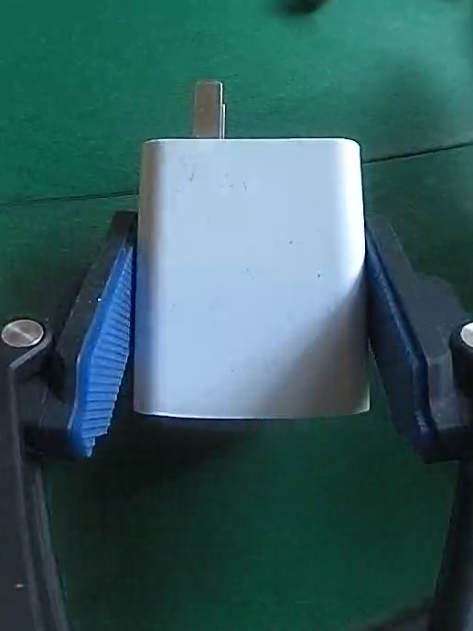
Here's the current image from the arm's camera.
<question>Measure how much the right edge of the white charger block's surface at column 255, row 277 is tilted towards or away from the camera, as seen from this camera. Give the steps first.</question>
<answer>Normal (right, down, forward): [-0.03, 0.03, -1.00]
Result: 0°</answer>
